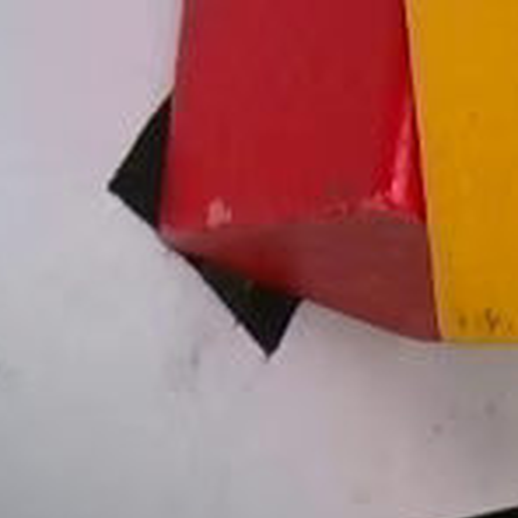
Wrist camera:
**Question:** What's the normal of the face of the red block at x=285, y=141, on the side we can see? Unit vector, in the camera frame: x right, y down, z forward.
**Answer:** x=-0.81, y=-0.26, z=-0.53

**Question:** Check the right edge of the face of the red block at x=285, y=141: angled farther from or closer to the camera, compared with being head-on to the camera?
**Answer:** closer

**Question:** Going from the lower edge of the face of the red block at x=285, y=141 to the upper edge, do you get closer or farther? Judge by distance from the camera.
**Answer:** farther

